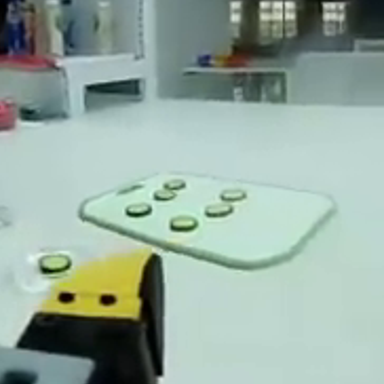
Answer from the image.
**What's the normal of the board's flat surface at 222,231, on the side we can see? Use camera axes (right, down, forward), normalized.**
(-0.08, -0.94, -0.34)

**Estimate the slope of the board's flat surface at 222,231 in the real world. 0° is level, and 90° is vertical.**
0 degrees

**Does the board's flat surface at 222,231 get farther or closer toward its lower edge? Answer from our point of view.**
closer

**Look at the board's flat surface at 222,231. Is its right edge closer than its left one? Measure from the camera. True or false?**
true

